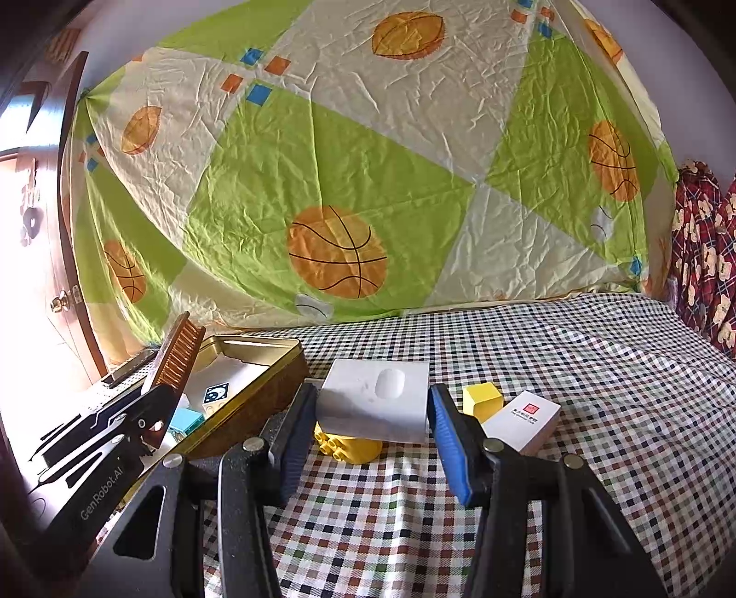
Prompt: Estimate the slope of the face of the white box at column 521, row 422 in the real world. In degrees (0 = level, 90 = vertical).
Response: 1 degree.

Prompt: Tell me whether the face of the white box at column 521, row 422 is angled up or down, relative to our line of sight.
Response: Up.

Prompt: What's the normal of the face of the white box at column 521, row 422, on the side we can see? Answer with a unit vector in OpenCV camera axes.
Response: [-0.16, -0.95, -0.27]

